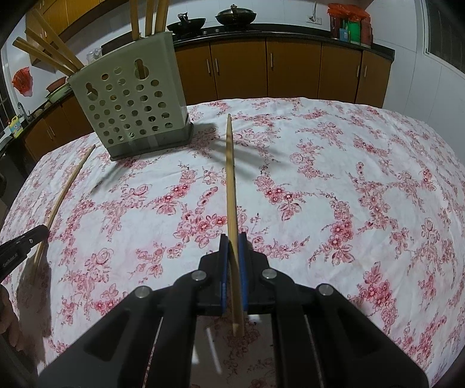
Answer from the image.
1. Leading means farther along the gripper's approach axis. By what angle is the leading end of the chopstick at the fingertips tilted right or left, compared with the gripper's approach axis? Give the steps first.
Ends: upper (228, 114); lower (237, 336)
Axis, lower to upper (right, down, forward): [-0.03, -0.77, 0.64]
Fingers: [0.00, -0.25, 0.97]
Result: left by 2 degrees
